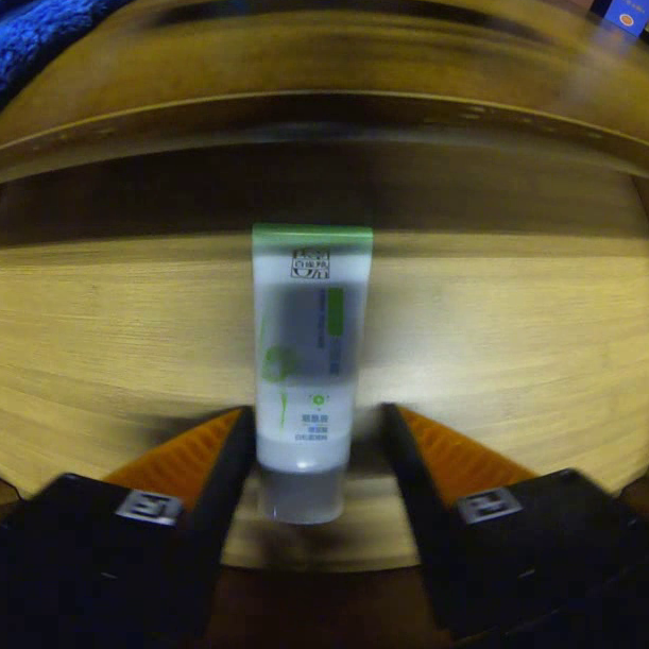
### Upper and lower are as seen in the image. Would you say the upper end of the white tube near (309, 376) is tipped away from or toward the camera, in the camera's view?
Toward the camera

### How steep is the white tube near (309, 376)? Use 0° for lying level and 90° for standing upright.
8°

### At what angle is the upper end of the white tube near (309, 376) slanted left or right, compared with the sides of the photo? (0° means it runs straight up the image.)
3° right

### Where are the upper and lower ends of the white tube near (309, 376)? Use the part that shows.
(317, 224) and (302, 525)

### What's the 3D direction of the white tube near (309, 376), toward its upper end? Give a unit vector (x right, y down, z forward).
[0.05, -0.99, -0.12]

